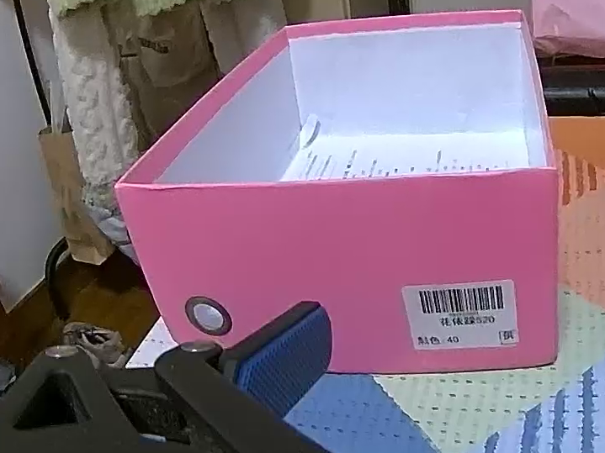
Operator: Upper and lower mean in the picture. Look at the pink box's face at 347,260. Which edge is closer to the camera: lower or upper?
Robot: The upper edge
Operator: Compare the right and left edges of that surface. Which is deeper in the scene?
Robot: The left edge
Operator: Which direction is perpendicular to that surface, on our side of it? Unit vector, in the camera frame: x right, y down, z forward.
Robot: x=-0.25, y=0.53, z=-0.81
